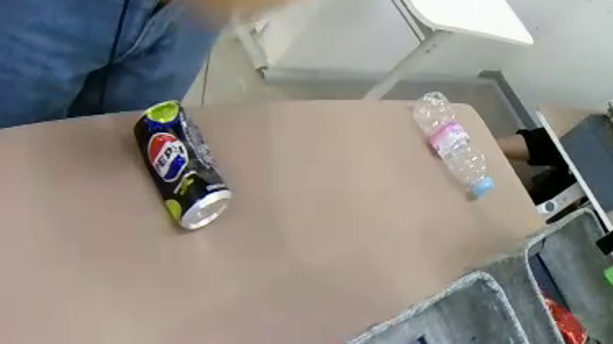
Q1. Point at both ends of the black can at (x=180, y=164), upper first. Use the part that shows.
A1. (x=152, y=107) and (x=210, y=221)

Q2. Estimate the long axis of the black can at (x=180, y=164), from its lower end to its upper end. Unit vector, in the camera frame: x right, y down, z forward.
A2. (-0.49, -0.83, 0.26)

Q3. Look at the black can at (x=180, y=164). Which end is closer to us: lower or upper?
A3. lower

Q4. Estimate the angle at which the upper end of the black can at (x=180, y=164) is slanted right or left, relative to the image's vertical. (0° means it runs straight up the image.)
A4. 27° left

